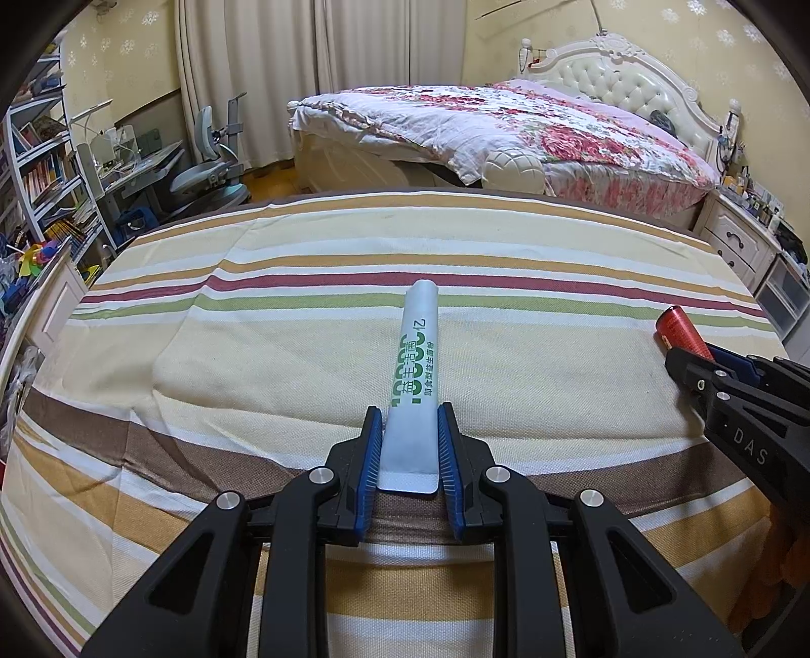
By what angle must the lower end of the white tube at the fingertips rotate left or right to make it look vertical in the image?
Turn it right by 4 deg.
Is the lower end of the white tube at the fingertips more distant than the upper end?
No.
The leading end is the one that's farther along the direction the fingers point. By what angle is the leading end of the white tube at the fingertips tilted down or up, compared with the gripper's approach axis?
Up by 39 deg.
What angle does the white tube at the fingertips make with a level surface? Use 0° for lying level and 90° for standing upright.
4 deg.
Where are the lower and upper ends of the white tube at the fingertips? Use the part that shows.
<406, 492> and <422, 279>
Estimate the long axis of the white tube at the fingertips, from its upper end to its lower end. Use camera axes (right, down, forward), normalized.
(-0.08, 0.79, -0.60)
